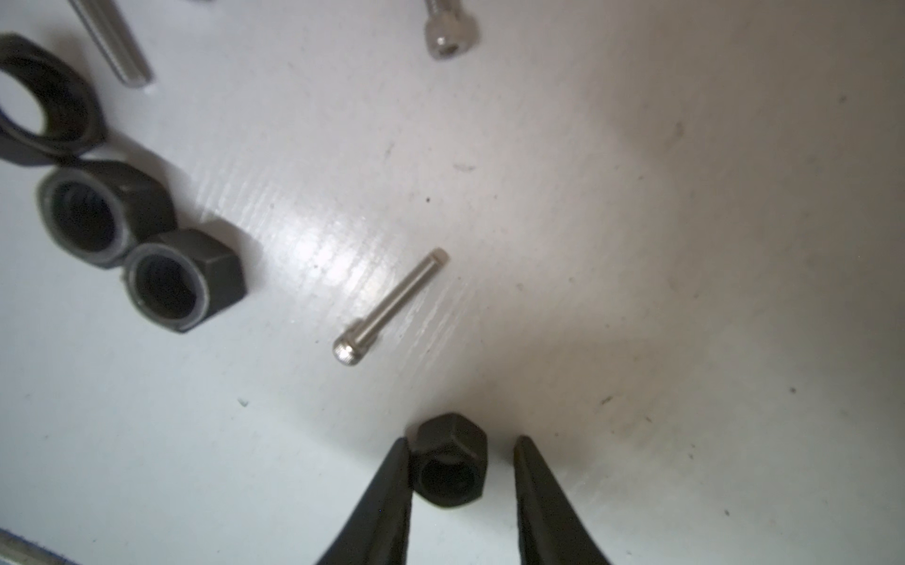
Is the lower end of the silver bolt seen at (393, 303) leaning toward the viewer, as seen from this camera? no
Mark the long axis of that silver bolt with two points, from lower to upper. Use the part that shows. (338, 360) and (444, 251)
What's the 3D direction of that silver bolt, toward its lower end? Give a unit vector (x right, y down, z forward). (-0.72, 0.66, 0.21)
